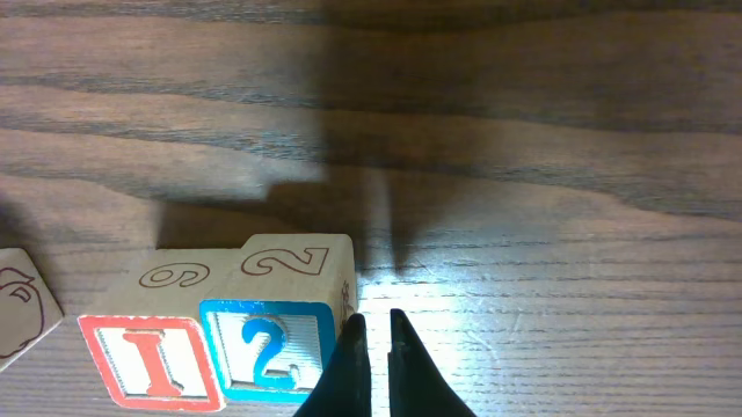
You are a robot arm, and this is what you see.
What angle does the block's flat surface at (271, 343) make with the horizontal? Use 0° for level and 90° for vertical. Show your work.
Normal (right, down, forward): (-0.10, 0.37, -0.92)
Up: (-0.08, 0.39, -0.91)
Result: 2 degrees
